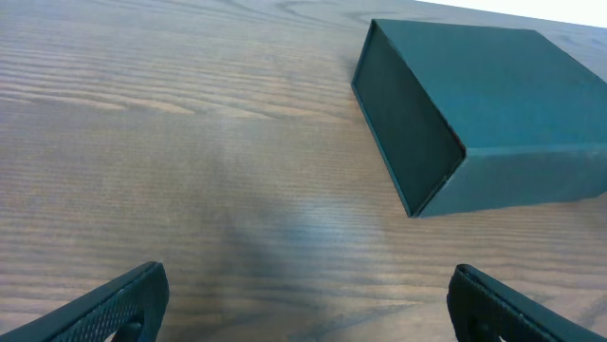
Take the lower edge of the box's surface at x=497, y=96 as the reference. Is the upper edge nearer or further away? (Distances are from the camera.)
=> further away
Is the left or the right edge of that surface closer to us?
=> the left edge
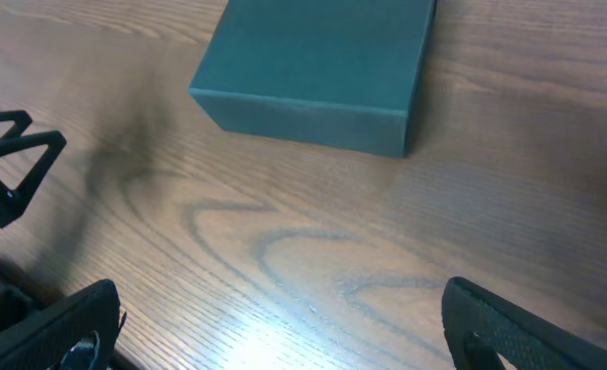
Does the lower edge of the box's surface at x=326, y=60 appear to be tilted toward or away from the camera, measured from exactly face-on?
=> toward the camera
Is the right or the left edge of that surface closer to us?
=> the right edge
